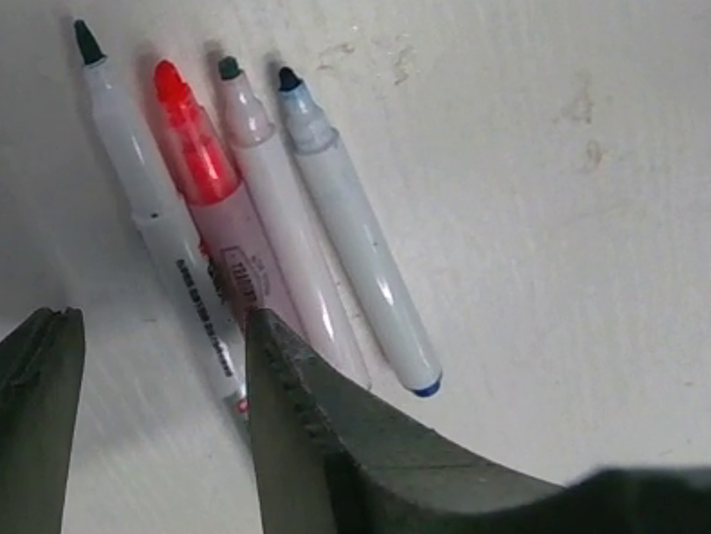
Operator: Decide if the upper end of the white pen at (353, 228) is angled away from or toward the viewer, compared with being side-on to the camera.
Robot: toward
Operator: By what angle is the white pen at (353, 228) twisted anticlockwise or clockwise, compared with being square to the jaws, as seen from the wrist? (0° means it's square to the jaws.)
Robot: anticlockwise by 28°
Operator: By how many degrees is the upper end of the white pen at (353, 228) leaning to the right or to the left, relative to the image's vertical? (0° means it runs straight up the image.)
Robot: left by 24°
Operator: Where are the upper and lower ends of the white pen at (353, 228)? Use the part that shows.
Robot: (282, 67) and (428, 396)
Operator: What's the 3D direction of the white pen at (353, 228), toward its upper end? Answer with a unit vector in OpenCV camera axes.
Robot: [-0.32, -0.72, -0.62]
